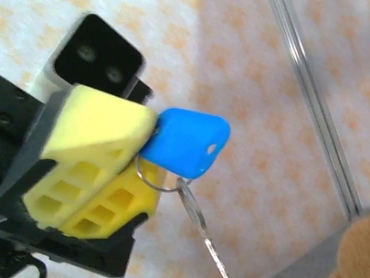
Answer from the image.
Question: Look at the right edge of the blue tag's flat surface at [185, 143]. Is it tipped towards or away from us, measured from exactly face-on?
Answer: Towards us

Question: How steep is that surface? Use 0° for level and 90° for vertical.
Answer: 41°

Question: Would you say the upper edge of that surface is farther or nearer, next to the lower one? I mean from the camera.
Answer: Farther

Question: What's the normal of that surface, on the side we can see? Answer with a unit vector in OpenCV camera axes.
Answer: (-0.72, -0.47, -0.52)

